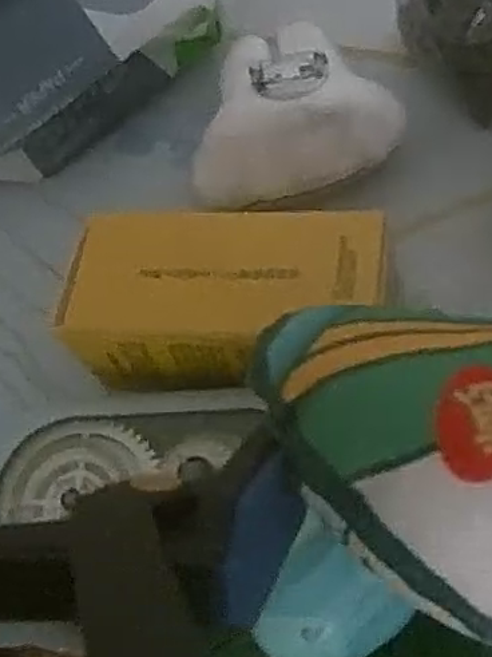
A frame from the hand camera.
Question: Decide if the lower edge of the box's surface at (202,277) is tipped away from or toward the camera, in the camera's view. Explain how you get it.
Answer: Normal (right, down, forward): x=-0.25, y=-0.43, z=-0.87
Result: Toward the camera

